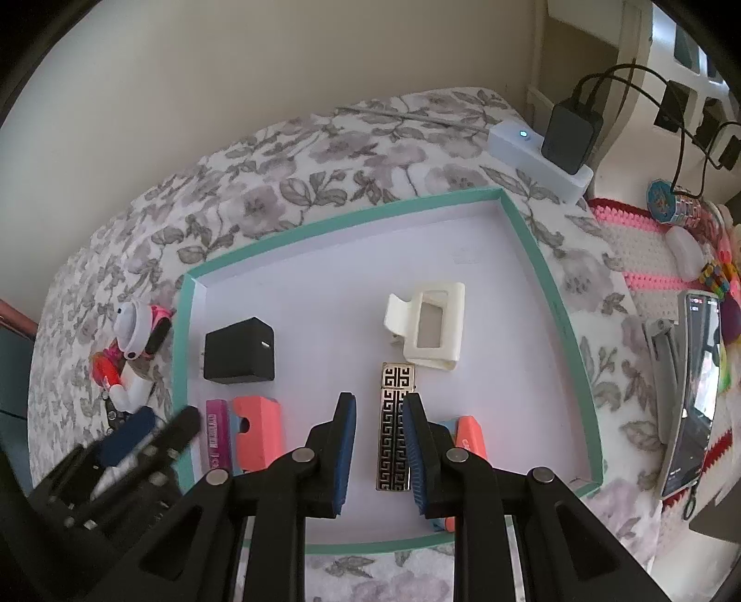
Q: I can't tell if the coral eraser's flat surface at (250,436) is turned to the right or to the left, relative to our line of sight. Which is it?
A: left
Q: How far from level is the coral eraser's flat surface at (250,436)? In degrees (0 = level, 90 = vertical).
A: 1°
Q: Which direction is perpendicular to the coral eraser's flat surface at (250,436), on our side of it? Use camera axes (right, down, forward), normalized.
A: [-0.19, -0.41, -0.89]
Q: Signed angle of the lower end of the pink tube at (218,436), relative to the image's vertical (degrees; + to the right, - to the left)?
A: 3
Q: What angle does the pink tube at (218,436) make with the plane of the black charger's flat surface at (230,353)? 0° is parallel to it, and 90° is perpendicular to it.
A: 2°
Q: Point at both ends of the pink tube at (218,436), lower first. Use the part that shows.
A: (221,473) and (217,399)
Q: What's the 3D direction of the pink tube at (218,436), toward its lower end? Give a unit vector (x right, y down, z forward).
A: [0.13, 0.87, -0.47]
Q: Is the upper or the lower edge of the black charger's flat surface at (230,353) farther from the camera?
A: upper
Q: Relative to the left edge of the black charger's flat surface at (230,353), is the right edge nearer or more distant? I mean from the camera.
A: nearer
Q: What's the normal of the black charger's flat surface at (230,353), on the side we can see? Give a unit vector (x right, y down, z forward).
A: [-0.27, -0.39, -0.88]
